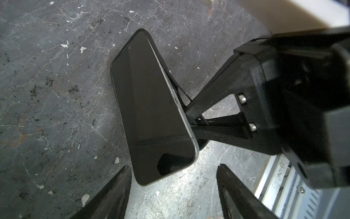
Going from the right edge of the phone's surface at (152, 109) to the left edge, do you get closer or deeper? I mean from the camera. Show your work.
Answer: Normal (right, down, forward): x=-0.54, y=-0.10, z=-0.84
Result: deeper
